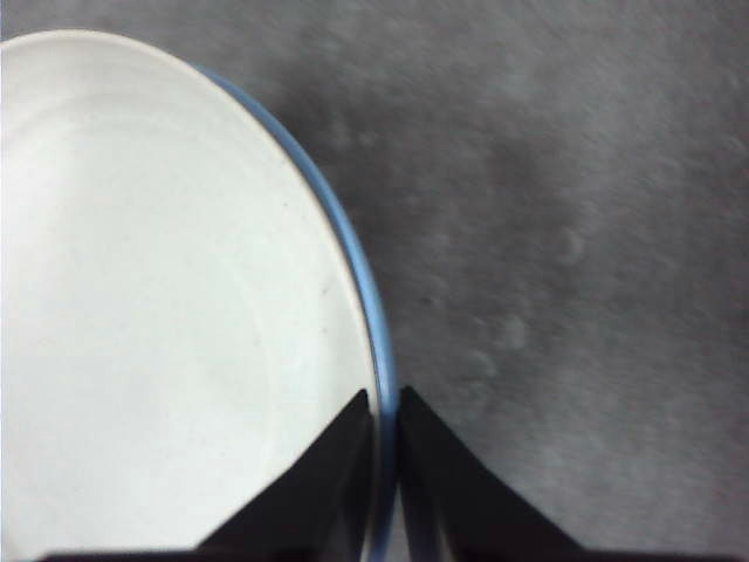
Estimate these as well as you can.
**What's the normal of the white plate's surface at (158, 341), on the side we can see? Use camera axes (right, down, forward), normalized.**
(-0.35, 0.08, -0.93)

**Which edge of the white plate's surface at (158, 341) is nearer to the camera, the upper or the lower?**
upper

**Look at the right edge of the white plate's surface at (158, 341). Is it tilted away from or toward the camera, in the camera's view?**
toward

